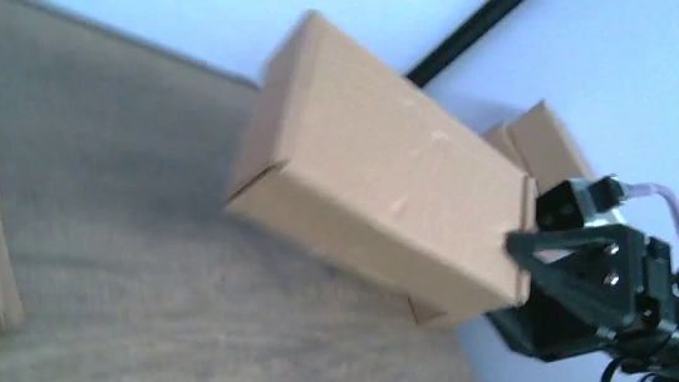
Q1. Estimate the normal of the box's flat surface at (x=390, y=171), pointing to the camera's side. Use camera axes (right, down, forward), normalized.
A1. (0.61, -0.30, -0.73)

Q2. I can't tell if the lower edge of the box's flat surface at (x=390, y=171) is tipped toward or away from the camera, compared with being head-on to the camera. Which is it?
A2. Toward the camera.

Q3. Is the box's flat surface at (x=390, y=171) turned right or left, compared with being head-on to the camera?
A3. Right.

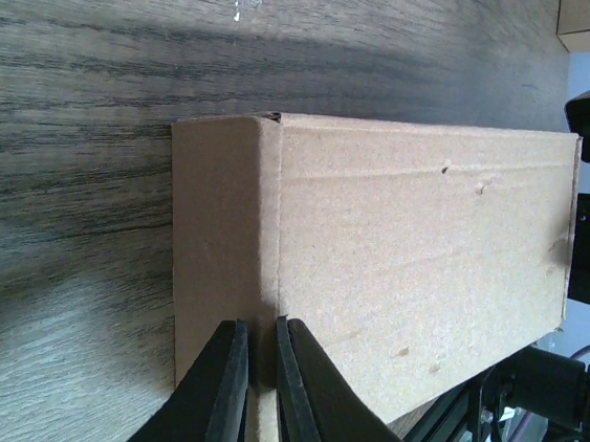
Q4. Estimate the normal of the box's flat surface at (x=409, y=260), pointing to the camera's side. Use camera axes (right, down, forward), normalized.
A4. (0.67, 0.16, -0.72)

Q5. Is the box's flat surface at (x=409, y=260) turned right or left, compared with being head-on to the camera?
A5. Right.

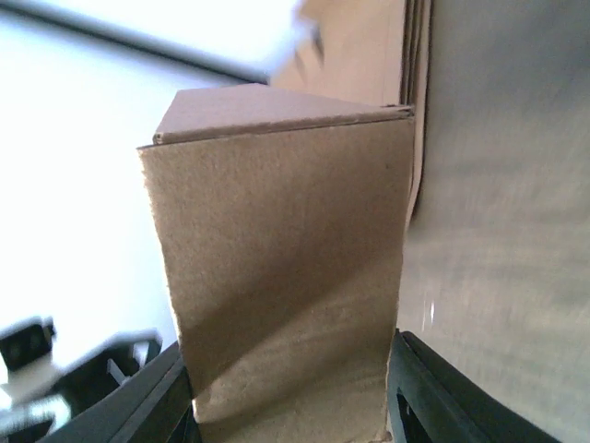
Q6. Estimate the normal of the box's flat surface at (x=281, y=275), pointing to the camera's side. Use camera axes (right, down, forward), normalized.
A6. (0.22, 0.34, -0.91)

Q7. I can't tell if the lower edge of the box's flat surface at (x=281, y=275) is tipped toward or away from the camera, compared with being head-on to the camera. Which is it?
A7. Away from the camera.

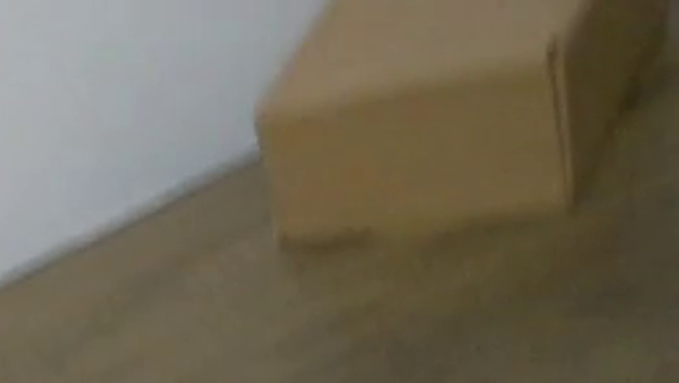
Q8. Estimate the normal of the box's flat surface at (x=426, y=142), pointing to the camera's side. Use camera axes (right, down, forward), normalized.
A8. (-0.28, 0.59, -0.76)

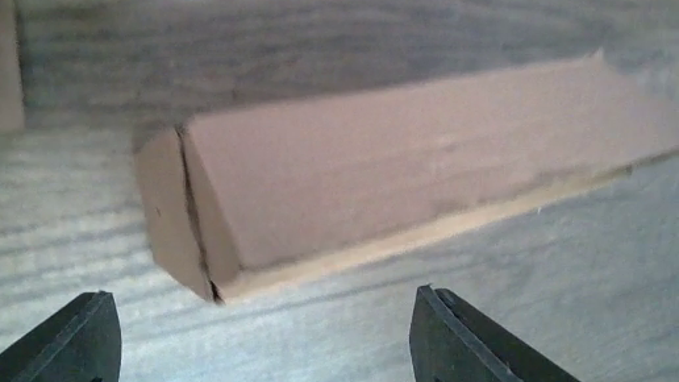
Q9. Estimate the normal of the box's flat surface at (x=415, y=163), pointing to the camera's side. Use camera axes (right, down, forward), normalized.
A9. (0.26, -0.61, -0.75)

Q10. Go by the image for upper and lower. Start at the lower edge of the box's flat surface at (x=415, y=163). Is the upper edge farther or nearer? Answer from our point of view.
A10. Farther.

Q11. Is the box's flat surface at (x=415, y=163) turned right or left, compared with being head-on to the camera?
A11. Right.

